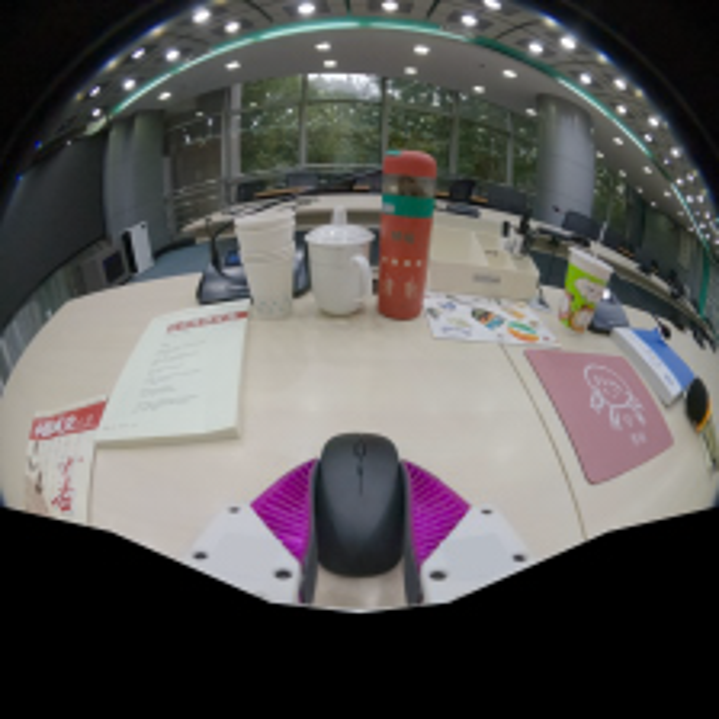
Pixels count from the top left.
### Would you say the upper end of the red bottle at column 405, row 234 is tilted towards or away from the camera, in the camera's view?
Towards the camera.

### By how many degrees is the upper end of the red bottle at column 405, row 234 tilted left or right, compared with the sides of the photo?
Right by 4°.

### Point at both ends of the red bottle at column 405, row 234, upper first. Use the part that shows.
column 410, row 151 and column 398, row 319

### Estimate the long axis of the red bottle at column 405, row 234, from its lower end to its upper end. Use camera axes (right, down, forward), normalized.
[0.03, -0.82, -0.57]

